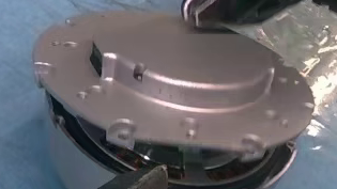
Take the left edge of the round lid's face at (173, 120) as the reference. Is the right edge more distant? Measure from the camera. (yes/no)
yes
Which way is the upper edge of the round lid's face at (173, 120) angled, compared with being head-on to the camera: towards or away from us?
away
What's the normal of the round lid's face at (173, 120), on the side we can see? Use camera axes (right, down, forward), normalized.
(0.15, -0.81, -0.57)
